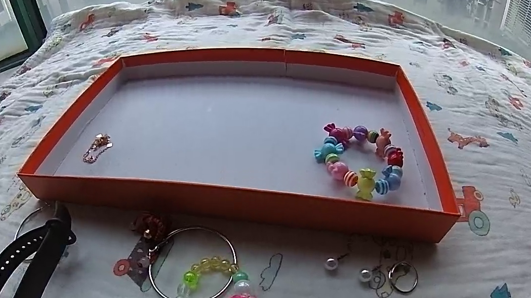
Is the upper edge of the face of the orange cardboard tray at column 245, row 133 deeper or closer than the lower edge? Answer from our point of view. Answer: Deeper
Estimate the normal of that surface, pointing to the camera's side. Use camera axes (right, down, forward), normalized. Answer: [-0.02, -0.75, -0.66]
